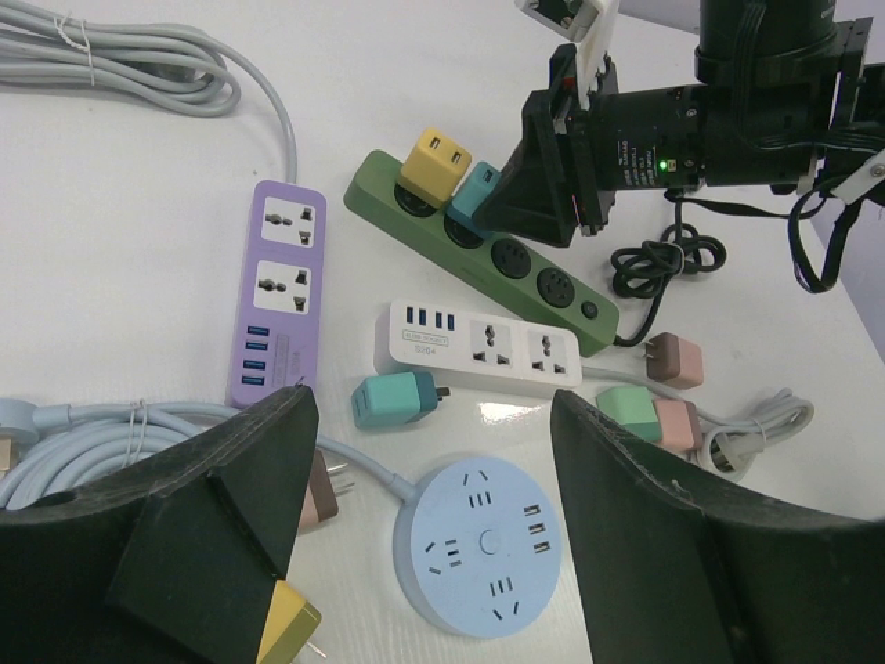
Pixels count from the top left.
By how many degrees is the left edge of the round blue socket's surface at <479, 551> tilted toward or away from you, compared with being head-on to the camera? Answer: 27 degrees toward me.
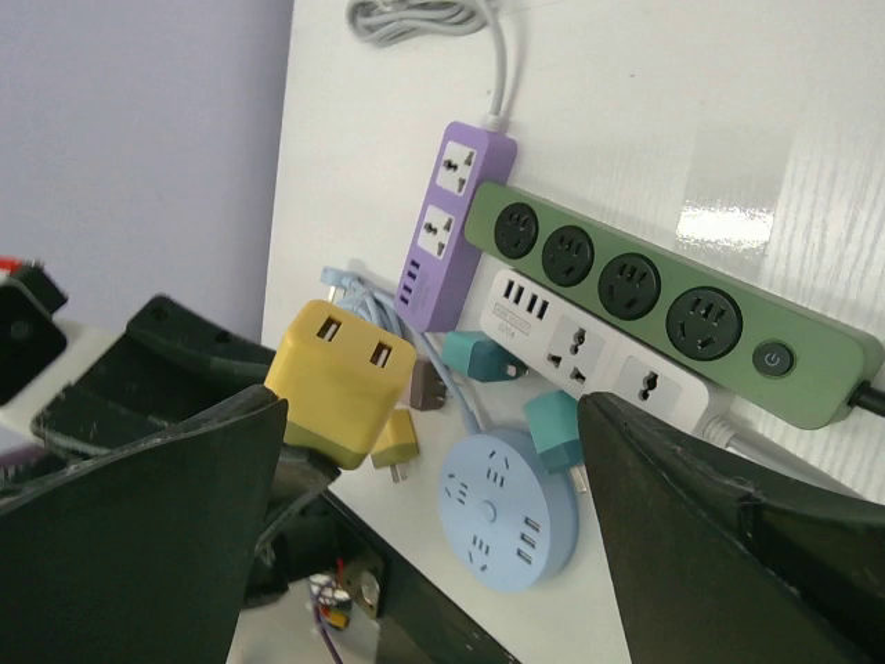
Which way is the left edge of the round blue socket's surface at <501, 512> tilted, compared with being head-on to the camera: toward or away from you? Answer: Away from me.
